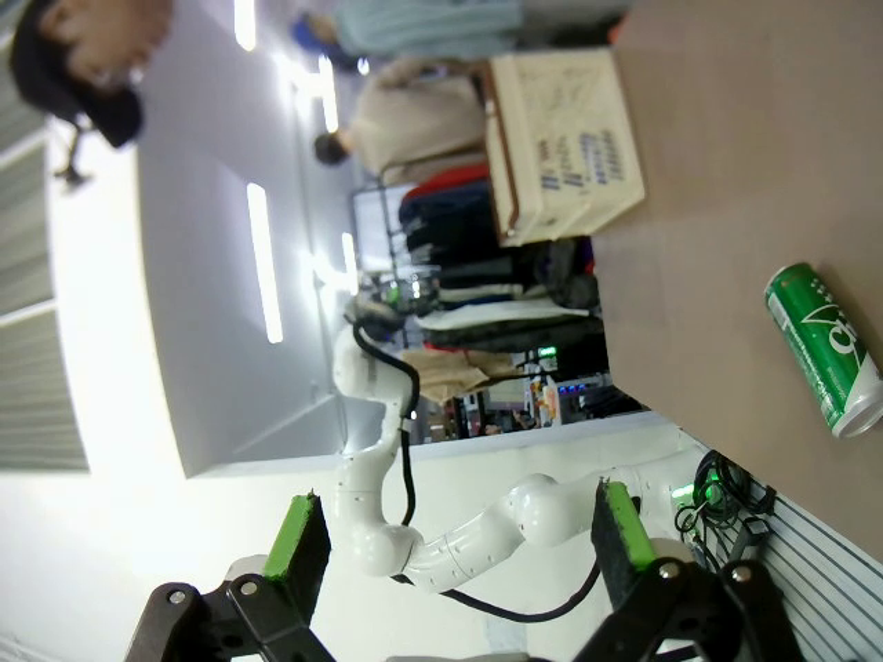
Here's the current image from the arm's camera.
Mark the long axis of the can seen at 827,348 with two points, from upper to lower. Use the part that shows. 778,271 and 869,428
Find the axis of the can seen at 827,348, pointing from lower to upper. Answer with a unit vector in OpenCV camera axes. x=-0.04, y=-0.73, z=0.68
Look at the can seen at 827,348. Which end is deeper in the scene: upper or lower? upper
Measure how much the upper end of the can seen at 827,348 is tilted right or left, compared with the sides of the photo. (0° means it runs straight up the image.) left by 30°
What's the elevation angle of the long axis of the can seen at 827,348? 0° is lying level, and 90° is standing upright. 1°
